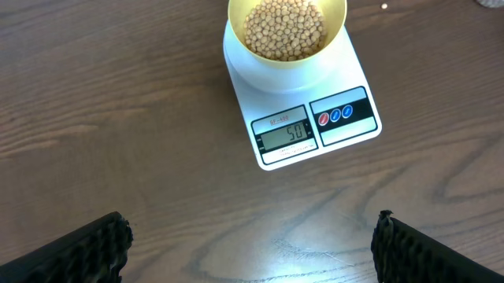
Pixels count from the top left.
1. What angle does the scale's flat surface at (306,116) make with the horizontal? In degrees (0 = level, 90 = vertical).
6°
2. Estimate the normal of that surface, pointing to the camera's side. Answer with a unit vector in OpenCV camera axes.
(-0.07, -0.04, -1.00)
